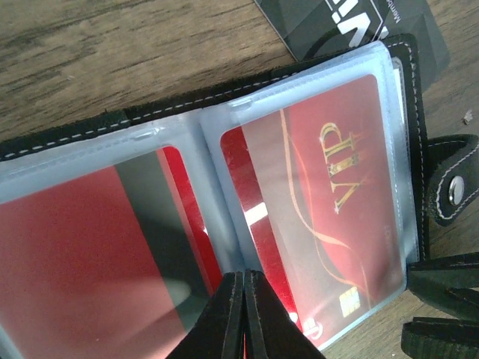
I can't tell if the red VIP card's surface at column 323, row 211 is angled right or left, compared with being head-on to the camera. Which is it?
Right.
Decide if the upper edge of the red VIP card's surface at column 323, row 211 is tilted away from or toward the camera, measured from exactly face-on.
Toward the camera.
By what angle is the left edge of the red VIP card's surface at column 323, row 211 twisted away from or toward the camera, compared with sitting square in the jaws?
Toward the camera by 22°.
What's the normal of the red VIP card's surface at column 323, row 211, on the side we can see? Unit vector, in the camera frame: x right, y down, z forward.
x=0.36, y=0.20, z=-0.91
